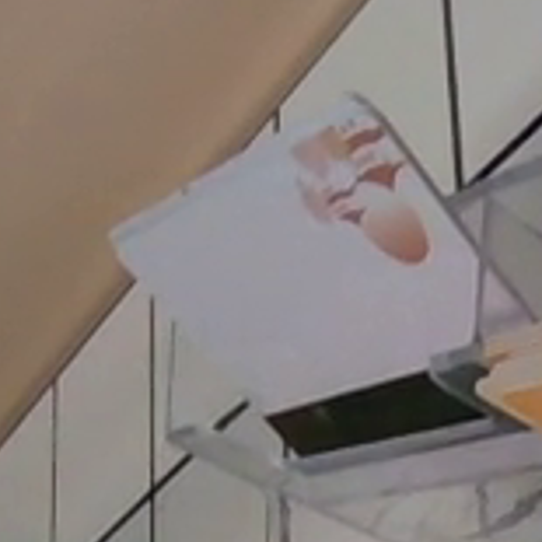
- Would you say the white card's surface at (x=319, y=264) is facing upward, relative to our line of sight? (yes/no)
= No.
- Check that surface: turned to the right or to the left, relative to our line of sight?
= To the left.
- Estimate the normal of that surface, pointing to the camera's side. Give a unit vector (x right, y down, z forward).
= [-0.67, 0.56, -0.49]
